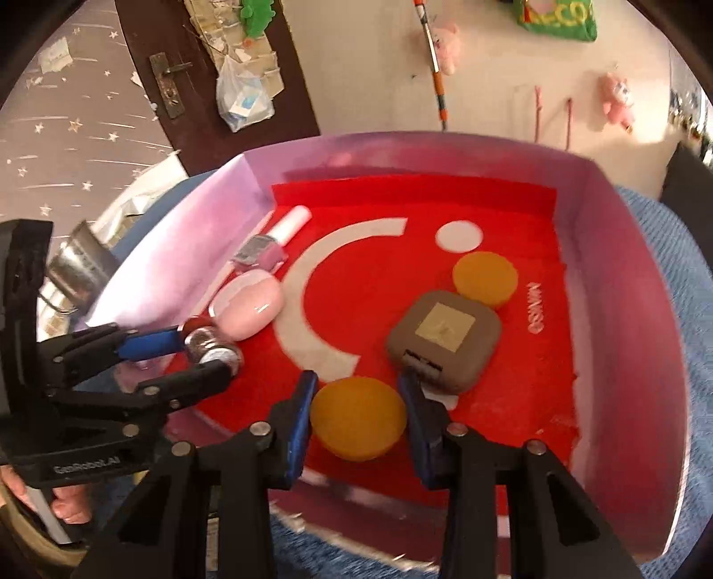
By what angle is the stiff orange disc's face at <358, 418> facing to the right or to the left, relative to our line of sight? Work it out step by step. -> Normal (right, down, forward): x=0.00, y=-0.77, z=-0.63
Result: 0°
